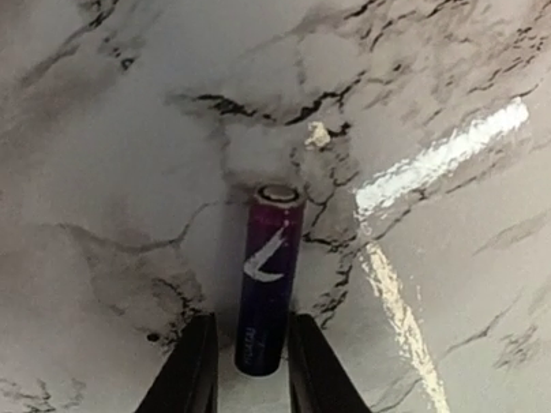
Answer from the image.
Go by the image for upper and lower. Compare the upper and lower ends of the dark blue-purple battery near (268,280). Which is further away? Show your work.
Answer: Ends: lower (256,376); upper (279,185)
Axis, upper to lower (right, down, forward): (-0.10, 0.91, 0.40)
Result: lower
